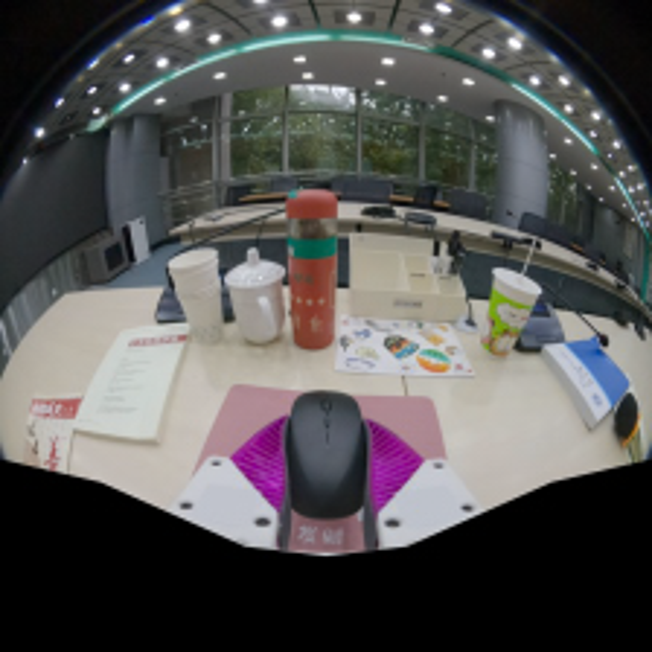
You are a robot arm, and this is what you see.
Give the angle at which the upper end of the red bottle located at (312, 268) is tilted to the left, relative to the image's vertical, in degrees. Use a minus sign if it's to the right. -1
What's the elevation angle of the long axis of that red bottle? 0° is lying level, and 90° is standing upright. 85°.
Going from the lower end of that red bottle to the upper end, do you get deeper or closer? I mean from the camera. Closer.
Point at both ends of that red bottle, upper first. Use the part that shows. (314, 190) and (311, 347)
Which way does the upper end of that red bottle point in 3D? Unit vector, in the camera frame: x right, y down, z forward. x=0.03, y=-0.87, z=-0.49
